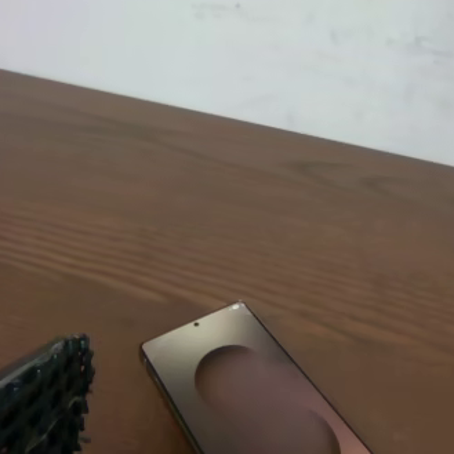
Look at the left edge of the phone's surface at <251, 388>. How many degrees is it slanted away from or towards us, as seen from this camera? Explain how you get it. Normal (right, down, forward): [0.04, -0.76, -0.64]
Result: 5° towards us.
